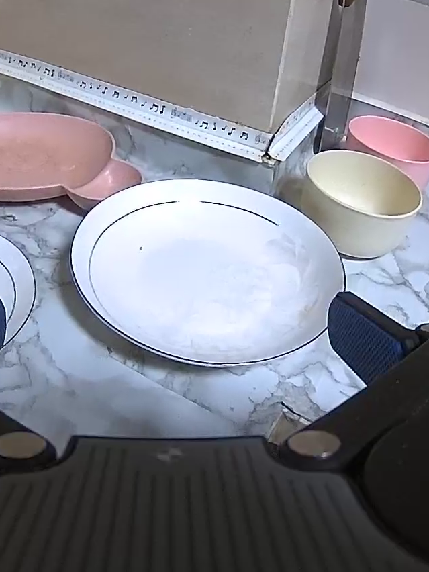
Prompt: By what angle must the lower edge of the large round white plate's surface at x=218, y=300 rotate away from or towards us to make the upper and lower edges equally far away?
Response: turn it away from us by 44 degrees

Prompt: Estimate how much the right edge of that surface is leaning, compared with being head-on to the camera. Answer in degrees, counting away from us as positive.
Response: 10

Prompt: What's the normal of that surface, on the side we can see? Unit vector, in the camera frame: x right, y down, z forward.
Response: x=0.12, y=-0.71, z=-0.69

